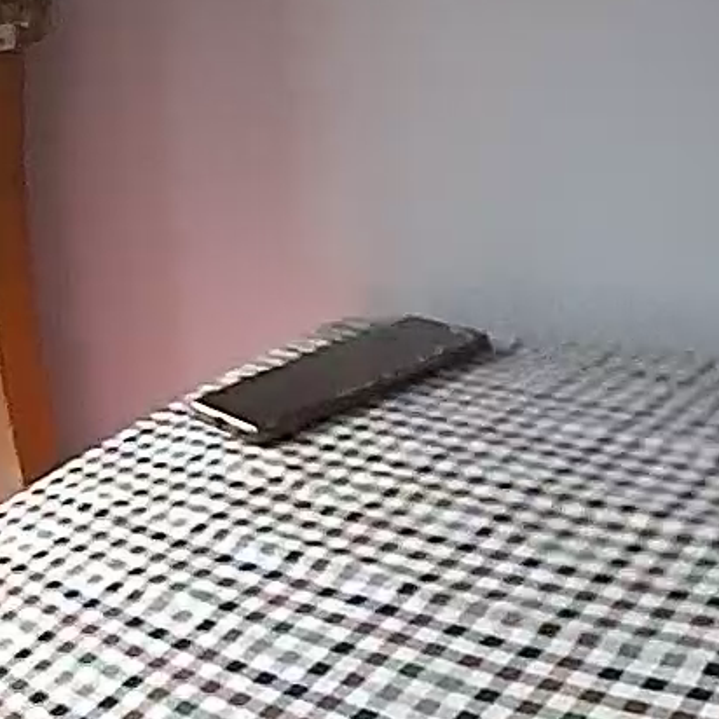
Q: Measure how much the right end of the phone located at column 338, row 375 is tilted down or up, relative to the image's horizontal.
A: Up by 20°.
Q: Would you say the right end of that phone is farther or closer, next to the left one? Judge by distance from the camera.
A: Farther.
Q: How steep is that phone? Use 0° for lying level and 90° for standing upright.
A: 2°.
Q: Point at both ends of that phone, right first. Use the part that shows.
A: column 484, row 323 and column 196, row 430
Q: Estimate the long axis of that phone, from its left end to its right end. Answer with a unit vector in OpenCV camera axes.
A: [0.82, -0.26, 0.51]
